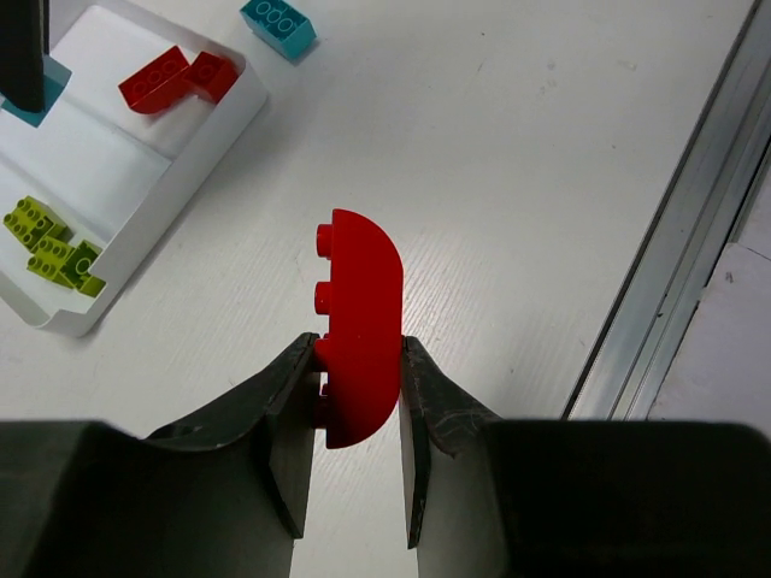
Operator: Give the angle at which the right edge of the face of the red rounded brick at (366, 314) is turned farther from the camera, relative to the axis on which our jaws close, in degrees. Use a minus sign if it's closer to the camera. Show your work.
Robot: Normal (right, down, forward): [0.09, 0.01, -1.00]
Line between the fingertips: [1.00, 0.00, 0.01]
Result: 5
